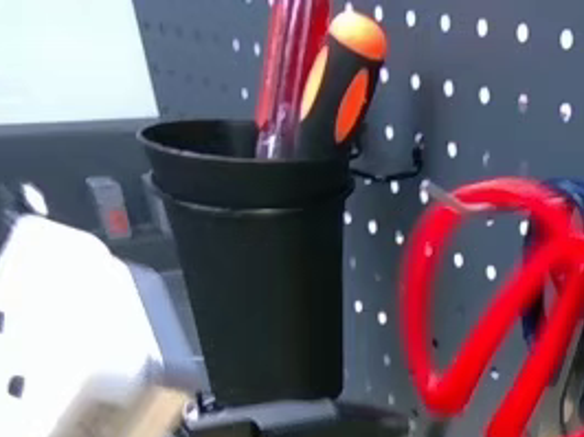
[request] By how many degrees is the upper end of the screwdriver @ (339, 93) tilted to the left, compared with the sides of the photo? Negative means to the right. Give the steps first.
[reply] Ends: upper (369, 19); lower (309, 164)
Result: -22
